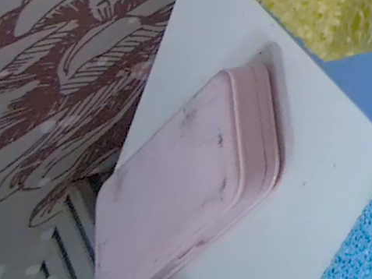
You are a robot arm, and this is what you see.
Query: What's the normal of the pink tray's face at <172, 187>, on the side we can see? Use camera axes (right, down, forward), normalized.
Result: (-0.92, 0.09, -0.39)
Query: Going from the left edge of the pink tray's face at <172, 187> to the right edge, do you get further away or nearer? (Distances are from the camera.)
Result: Nearer
